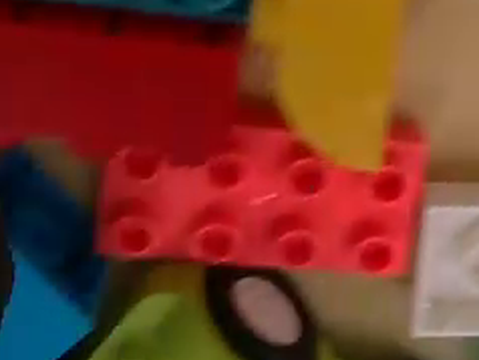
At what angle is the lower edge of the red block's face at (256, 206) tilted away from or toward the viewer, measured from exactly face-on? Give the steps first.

Normal (right, down, forward): x=-0.06, y=0.45, z=-0.89
Result: away by 28°

